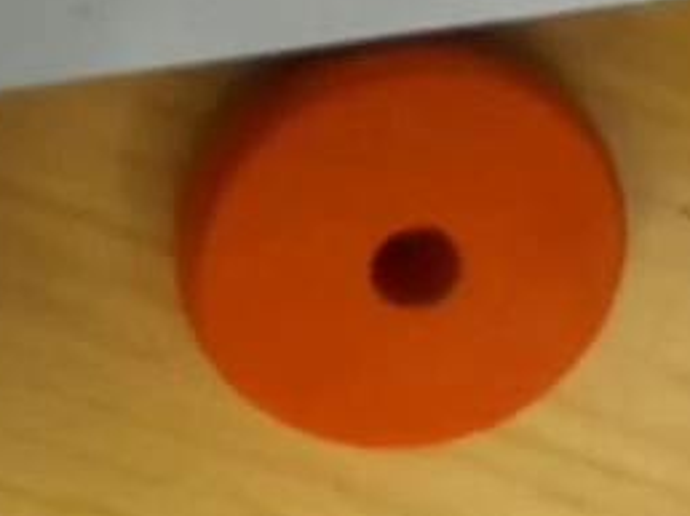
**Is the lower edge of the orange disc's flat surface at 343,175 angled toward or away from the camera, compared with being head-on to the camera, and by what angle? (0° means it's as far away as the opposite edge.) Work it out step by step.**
Normal (right, down, forward): [0.18, 0.49, -0.86]
Result: 27° away

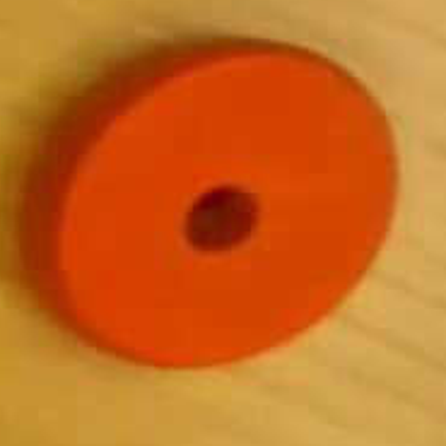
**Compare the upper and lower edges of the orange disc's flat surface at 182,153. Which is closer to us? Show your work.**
Normal (right, down, forward): [0.42, 0.20, -0.89]
Result: upper

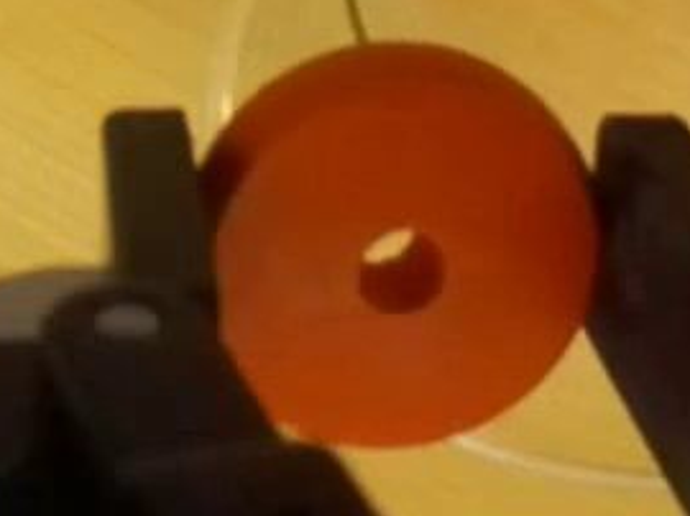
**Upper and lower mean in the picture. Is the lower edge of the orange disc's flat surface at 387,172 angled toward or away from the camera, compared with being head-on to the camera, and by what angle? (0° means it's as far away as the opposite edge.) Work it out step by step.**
Normal (right, down, forward): [0.20, 0.39, -0.90]
Result: 21° away

